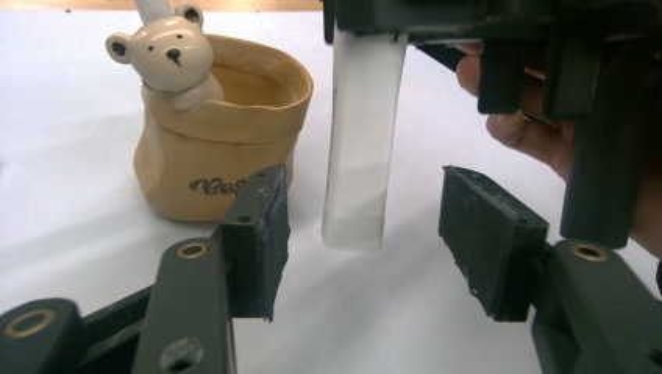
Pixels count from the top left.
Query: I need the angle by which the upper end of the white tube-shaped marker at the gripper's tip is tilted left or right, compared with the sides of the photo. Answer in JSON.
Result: {"direction": "right", "degrees": 6}
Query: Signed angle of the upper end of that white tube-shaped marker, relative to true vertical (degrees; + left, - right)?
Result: 20
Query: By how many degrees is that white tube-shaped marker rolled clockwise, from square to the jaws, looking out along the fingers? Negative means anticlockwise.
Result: 5
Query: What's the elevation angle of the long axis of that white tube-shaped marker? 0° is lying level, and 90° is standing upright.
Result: 54 degrees.
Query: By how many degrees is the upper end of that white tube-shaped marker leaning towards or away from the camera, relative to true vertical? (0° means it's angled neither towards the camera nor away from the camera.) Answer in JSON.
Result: {"direction": "away", "degrees": 32}
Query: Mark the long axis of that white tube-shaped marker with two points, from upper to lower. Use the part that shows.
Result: column 372, row 31 and column 350, row 249
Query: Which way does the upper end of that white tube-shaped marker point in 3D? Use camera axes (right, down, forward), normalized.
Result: x=0.09, y=-0.98, z=-0.16
